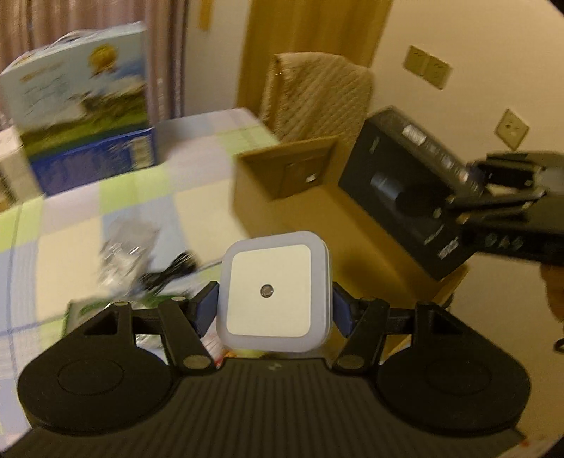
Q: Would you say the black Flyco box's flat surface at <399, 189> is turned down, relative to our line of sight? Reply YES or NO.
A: YES
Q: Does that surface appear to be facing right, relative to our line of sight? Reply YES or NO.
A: NO
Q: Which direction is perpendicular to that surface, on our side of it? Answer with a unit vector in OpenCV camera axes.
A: x=-0.73, y=0.36, z=-0.58
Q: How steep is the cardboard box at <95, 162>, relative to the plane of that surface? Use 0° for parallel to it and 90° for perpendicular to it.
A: 77 degrees
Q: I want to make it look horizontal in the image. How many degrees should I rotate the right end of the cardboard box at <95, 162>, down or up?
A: Turn it 18 degrees down
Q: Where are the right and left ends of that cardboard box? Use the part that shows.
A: <157, 144> and <35, 185>
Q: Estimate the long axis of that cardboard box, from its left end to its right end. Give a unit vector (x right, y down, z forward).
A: x=0.86, y=-0.29, z=0.42
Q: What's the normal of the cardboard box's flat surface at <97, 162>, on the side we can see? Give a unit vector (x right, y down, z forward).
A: x=0.48, y=0.72, z=-0.49
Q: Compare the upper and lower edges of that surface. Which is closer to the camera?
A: The upper edge
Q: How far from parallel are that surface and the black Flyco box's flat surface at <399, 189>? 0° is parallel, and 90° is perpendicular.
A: 79 degrees
